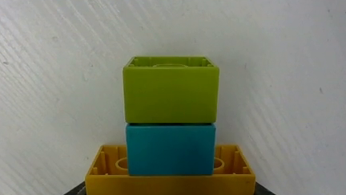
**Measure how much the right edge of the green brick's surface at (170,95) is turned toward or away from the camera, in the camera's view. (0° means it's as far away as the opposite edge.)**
1° away from the camera.

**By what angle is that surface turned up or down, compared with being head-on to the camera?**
17° down.

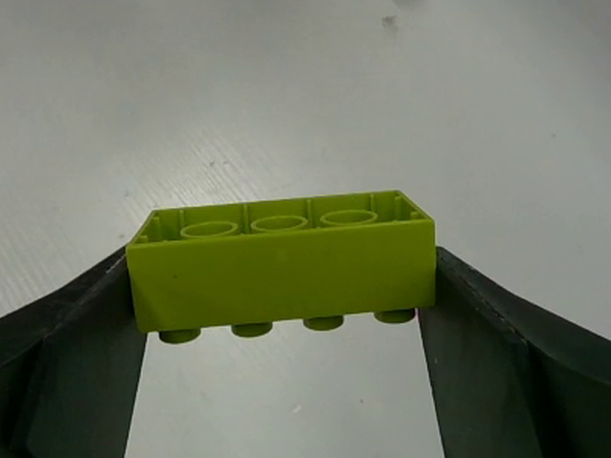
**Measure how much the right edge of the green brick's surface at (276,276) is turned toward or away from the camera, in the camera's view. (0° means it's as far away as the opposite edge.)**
2° away from the camera.

